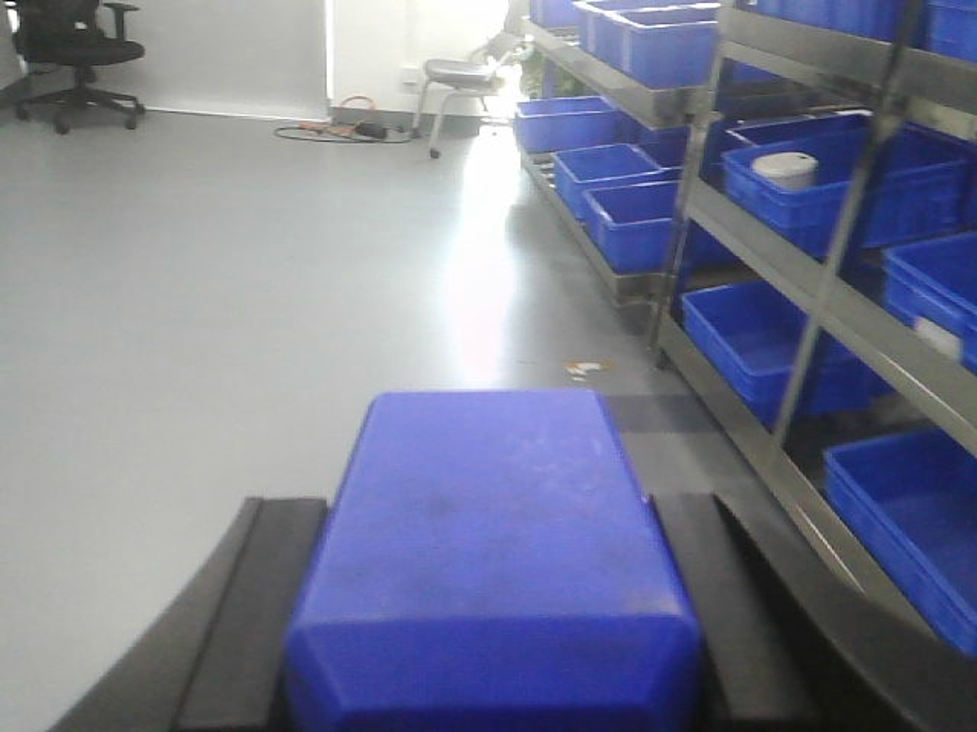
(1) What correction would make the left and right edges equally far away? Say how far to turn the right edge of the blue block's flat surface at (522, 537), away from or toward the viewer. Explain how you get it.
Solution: Normal (right, down, forward): (0.00, -0.87, -0.48)
Result: turn it 2° toward the viewer
